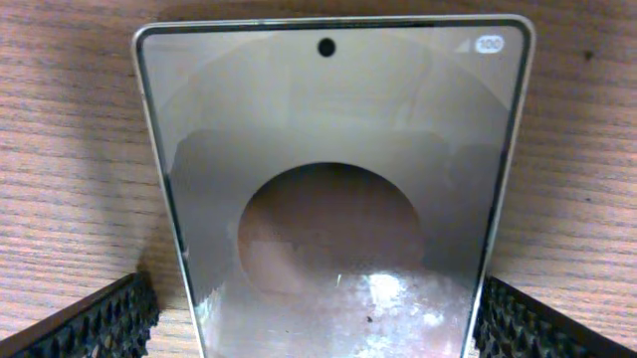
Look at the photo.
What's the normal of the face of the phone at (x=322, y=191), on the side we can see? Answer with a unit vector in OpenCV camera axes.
(-0.02, 0.38, -0.93)

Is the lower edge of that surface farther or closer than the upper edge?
farther

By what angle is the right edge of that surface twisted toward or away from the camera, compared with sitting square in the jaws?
toward by 1°

